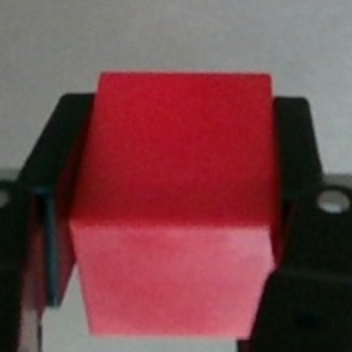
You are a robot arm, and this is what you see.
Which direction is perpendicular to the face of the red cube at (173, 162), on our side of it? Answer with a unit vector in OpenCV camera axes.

x=-0.05, y=-0.62, z=-0.78

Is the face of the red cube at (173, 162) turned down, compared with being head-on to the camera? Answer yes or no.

No.

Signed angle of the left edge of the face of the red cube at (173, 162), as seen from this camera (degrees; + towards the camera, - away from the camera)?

-4

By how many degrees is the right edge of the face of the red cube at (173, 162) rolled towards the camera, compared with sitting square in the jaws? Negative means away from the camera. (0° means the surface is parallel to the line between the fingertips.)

-1

